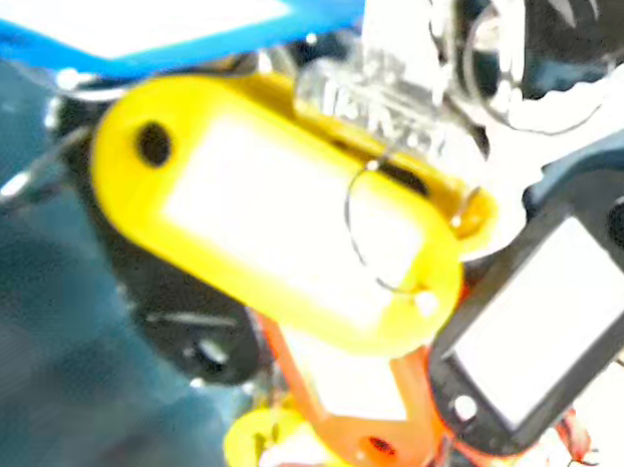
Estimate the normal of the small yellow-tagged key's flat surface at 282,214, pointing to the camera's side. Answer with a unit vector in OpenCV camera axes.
x=-0.52, y=0.25, z=-0.82
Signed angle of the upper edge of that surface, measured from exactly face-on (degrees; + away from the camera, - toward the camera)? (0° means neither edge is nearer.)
-16
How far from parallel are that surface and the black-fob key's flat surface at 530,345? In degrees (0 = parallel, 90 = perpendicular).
14 degrees
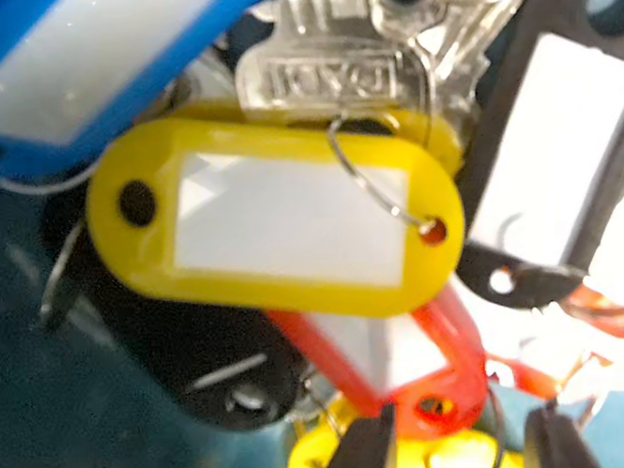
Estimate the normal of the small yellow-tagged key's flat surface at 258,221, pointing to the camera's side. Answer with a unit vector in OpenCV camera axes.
x=-0.20, y=0.33, z=-0.92
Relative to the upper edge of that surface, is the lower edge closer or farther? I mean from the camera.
Farther
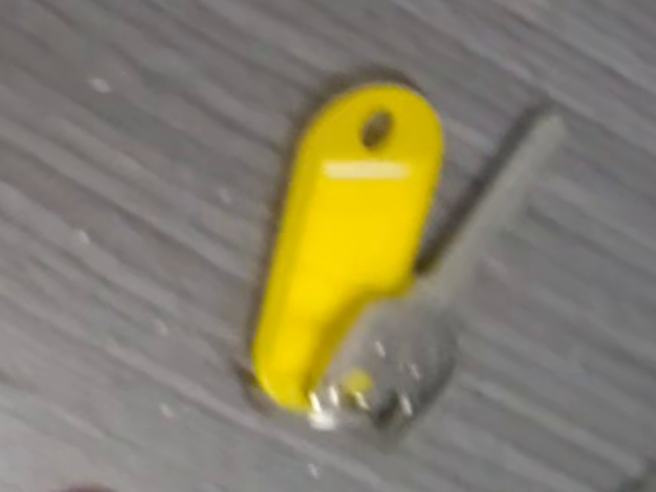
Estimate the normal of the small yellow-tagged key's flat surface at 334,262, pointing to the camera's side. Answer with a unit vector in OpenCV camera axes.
x=0.57, y=0.21, z=-0.79
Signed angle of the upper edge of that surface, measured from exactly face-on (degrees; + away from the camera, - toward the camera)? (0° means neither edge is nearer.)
-16
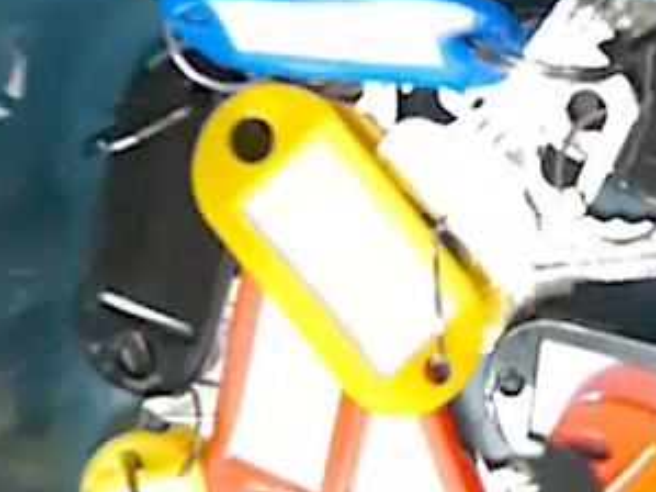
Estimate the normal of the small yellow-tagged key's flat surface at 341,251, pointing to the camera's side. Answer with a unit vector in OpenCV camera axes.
x=-0.35, y=0.32, z=-0.88
